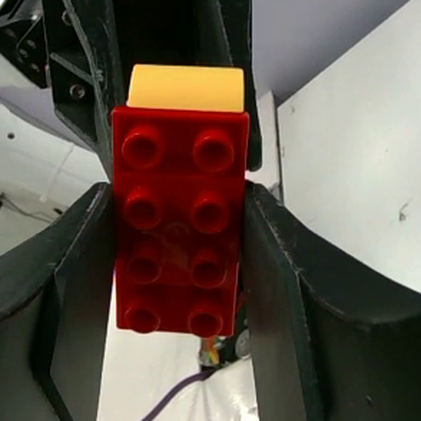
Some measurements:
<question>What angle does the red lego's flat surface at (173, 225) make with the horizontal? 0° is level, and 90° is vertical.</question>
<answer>80°.</answer>
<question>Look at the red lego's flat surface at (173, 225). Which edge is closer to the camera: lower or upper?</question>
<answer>Upper.</answer>
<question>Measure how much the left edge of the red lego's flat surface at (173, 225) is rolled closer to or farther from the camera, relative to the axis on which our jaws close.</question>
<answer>Farther by 1°.</answer>
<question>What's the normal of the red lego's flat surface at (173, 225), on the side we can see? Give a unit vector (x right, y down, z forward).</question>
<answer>(0.02, 0.47, -0.88)</answer>
